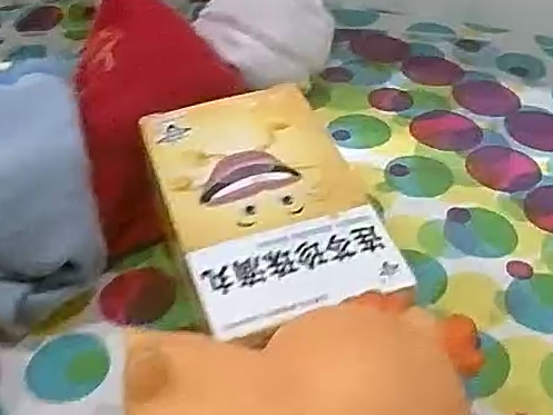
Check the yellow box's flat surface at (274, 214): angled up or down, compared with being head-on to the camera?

Up.

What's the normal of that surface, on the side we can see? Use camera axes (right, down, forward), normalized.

[0.00, -0.69, -0.72]

